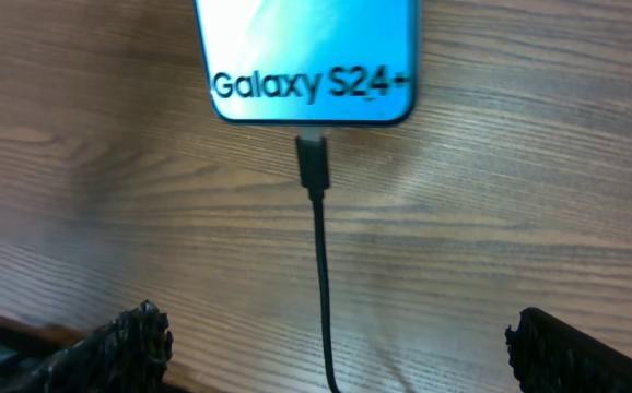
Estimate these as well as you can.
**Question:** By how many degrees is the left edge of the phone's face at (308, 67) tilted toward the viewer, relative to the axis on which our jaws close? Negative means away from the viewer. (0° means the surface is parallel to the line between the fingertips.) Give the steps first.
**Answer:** Normal (right, down, forward): x=-0.39, y=0.34, z=-0.85
Line between the fingertips: x=1.00, y=0.01, z=-0.09
Result: -18

